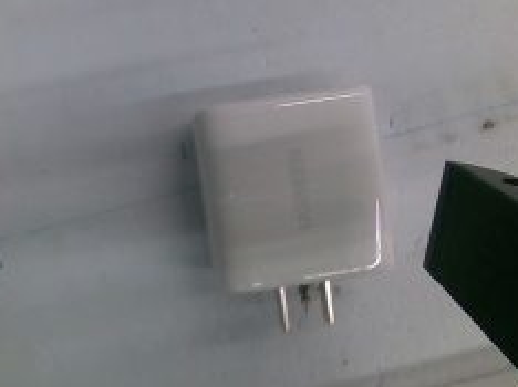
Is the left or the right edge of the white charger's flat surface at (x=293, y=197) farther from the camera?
right

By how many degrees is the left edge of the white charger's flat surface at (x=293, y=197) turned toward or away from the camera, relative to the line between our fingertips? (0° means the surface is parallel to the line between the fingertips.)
0 degrees

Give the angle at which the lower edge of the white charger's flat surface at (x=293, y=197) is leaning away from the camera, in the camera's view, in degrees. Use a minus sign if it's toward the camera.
5

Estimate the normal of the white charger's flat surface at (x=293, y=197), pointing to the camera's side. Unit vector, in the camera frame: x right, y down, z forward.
x=0.19, y=0.08, z=-0.98

